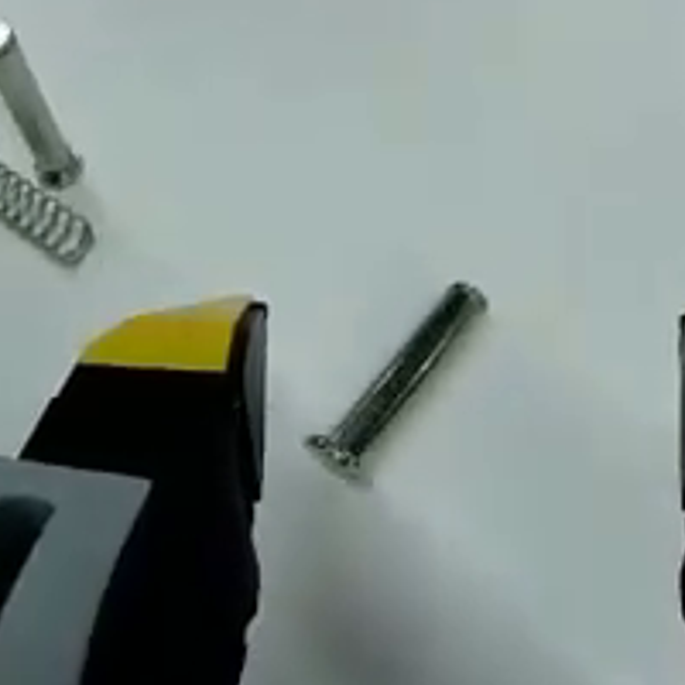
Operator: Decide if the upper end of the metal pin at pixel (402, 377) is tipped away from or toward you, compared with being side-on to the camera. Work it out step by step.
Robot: Ends: upper (473, 286); lower (329, 466)
Axis, lower to upper (right, down, forward): x=0.62, y=-0.74, z=0.25
Result: Away
